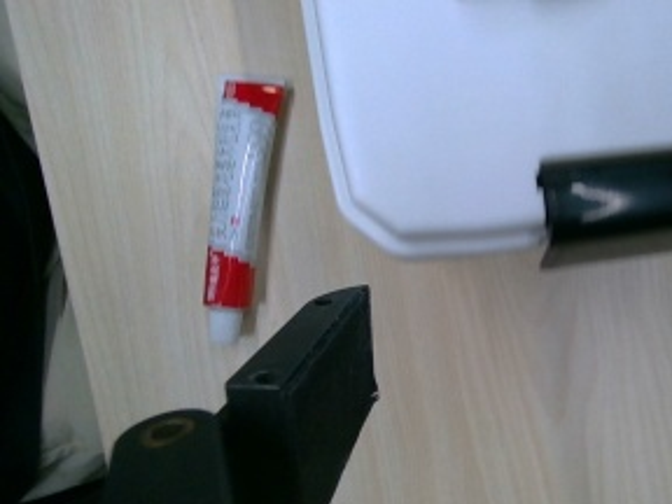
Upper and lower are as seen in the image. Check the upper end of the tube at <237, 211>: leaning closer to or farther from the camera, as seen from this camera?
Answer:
farther from the camera
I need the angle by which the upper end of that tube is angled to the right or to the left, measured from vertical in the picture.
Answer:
6 degrees to the right
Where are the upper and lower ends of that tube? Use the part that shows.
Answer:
<252, 76> and <223, 342>
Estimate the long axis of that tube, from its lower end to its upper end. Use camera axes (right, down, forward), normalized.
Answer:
[0.10, -0.99, 0.10]
